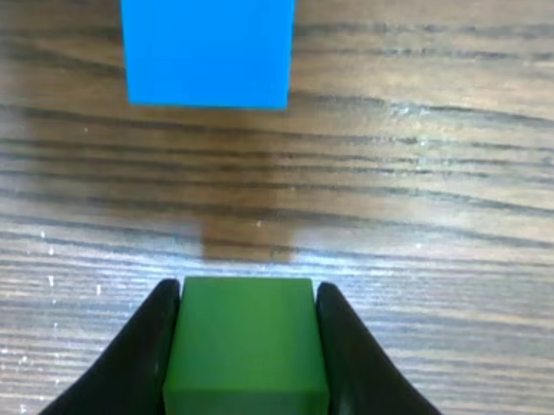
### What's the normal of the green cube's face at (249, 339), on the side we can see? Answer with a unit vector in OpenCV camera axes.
(0.09, -0.82, -0.57)

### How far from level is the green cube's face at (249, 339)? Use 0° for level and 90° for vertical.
87 deg

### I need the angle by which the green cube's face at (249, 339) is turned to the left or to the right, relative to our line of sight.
right by 5 deg

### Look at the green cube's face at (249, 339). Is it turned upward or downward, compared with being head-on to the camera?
up

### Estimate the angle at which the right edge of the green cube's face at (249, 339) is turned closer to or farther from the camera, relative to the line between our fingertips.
farther by 2 deg

